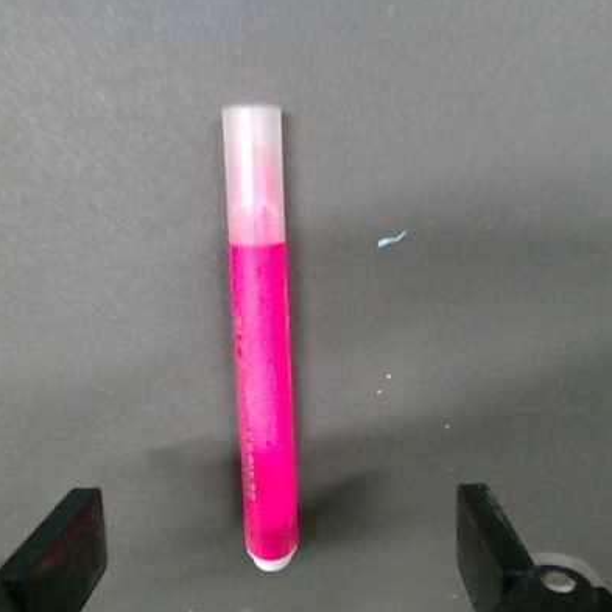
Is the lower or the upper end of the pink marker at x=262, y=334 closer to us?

upper

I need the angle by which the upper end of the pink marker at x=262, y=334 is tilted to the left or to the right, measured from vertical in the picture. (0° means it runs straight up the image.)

left by 3°

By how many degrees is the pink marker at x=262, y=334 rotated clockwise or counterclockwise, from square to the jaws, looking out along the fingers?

CCW by 1°

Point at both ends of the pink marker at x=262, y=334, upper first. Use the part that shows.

x=251, y=106 and x=274, y=570

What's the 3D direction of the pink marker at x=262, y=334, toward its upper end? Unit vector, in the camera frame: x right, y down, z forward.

(-0.04, -0.98, -0.19)

